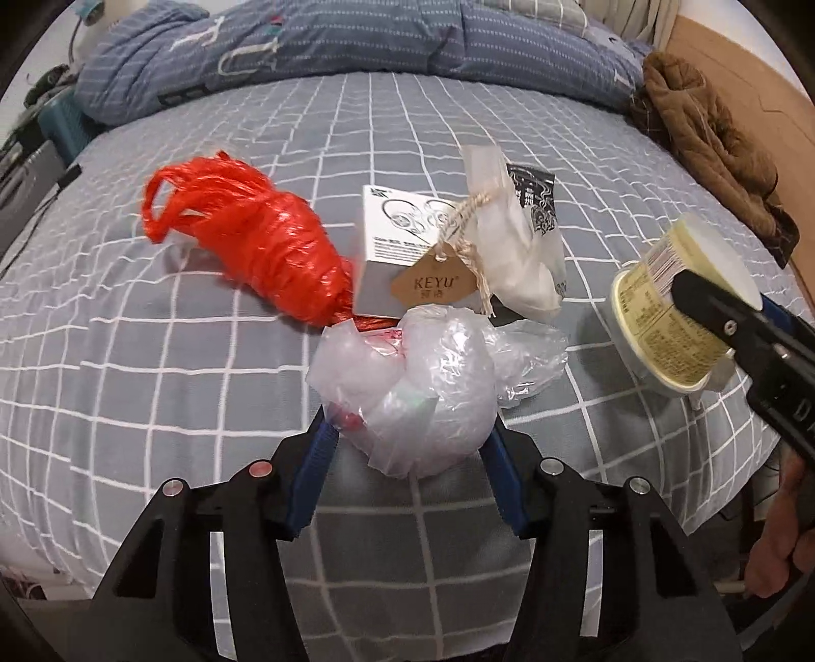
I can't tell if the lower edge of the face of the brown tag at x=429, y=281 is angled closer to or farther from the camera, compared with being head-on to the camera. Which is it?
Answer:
Farther.
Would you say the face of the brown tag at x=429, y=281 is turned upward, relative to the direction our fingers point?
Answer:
No.
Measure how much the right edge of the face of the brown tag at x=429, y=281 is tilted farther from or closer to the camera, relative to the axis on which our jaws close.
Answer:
7 degrees farther.
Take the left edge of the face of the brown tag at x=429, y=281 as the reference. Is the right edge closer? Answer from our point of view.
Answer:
No.
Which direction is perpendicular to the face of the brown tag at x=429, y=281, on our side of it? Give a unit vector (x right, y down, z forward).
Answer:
[0.13, 0.69, -0.71]
